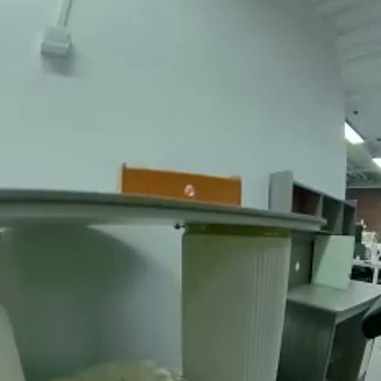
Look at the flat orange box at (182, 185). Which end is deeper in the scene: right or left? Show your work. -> Ends: right (243, 193); left (120, 180)
Axis, left to right (right, down, forward): x=0.92, y=0.10, z=0.38
Result: Right
